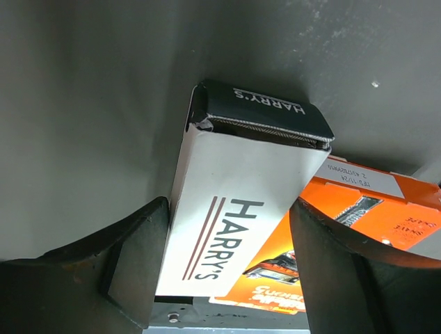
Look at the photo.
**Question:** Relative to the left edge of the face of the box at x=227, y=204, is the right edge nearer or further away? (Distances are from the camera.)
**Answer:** Further away

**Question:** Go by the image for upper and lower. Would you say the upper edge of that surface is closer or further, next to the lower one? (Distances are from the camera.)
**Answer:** Closer

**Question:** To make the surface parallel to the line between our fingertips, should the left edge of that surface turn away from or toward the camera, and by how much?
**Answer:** Turn it 6 deg away from the camera

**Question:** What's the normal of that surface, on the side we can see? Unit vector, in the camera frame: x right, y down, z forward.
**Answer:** (0.08, 0.71, -0.70)

